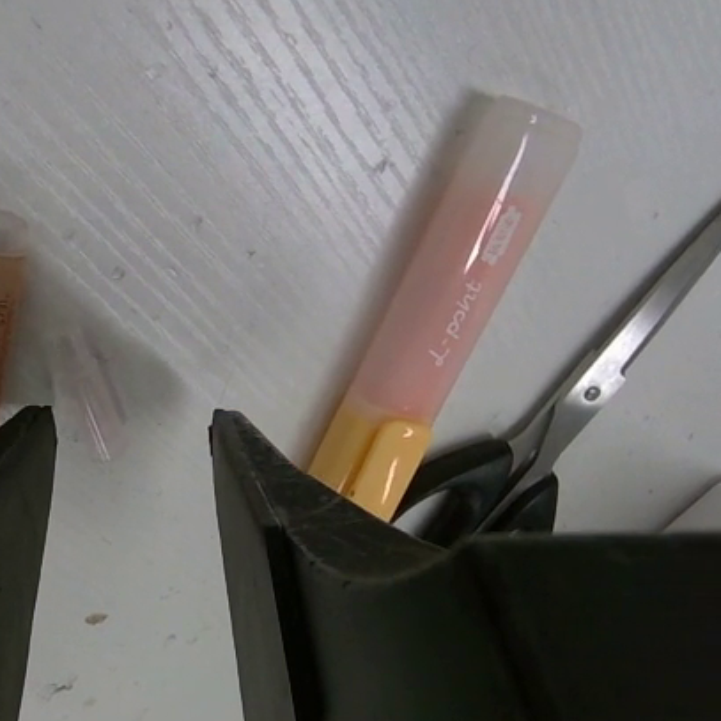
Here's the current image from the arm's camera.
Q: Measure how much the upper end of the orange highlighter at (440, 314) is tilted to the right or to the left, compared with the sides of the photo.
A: 27 degrees to the right
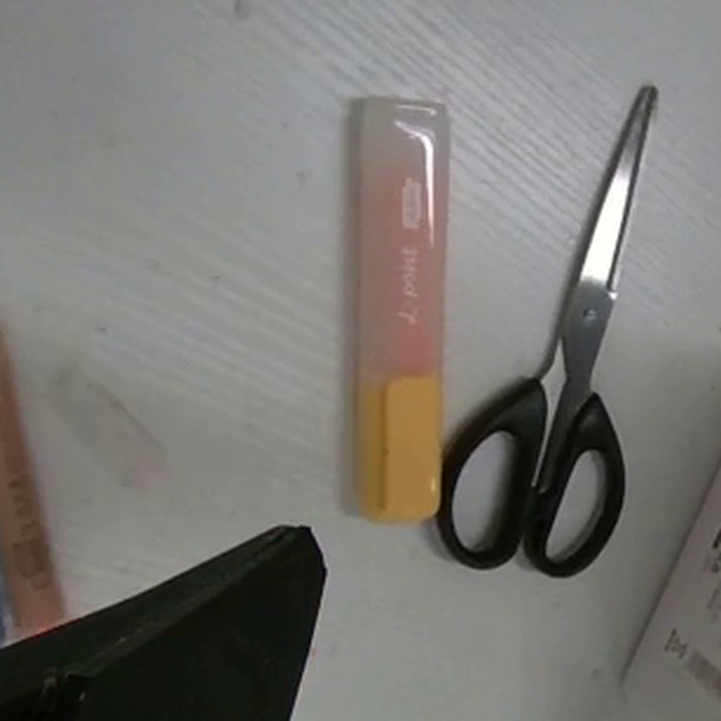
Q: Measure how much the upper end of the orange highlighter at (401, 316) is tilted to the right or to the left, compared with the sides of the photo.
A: 2 degrees to the right
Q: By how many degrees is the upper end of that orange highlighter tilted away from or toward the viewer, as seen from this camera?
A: 6 degrees toward the viewer
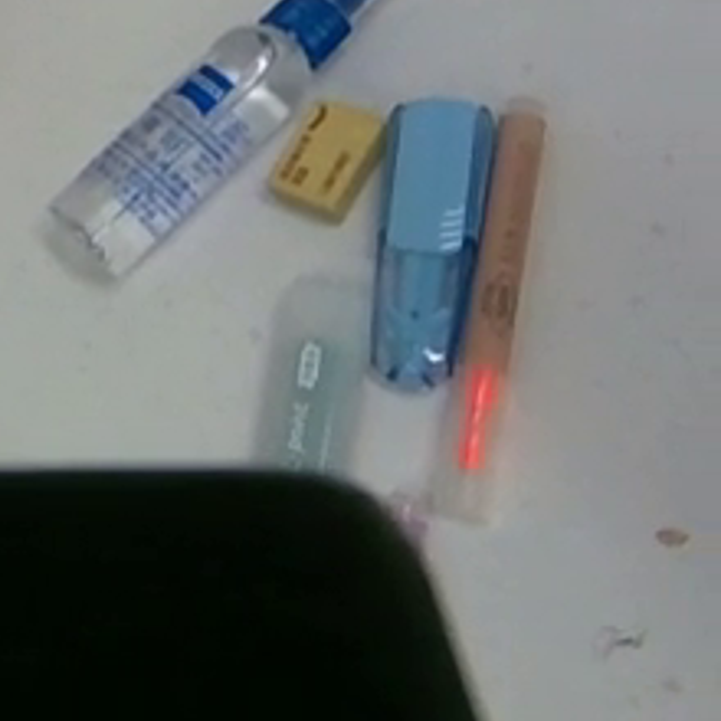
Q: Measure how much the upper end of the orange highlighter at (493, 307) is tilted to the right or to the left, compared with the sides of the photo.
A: 10 degrees to the right
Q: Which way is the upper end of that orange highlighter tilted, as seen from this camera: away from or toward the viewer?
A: away from the viewer
